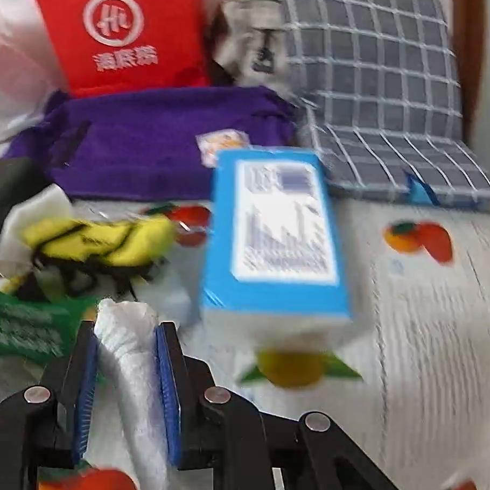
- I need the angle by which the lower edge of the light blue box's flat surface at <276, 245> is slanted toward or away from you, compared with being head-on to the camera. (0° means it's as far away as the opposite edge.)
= toward me by 40°
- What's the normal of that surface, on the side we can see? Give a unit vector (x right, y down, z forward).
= (0.02, -0.65, -0.76)
